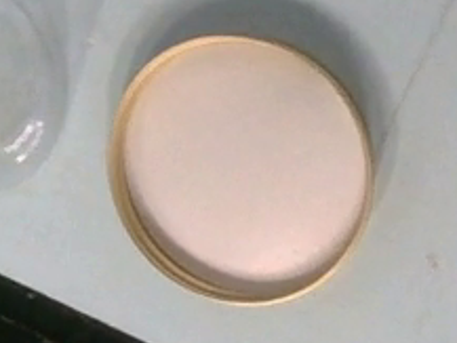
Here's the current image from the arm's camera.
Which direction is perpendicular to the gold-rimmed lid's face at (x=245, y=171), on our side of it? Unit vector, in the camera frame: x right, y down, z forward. x=-0.33, y=0.23, z=-0.92
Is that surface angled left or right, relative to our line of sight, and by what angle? left by 19 deg
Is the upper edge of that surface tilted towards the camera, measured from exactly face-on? yes
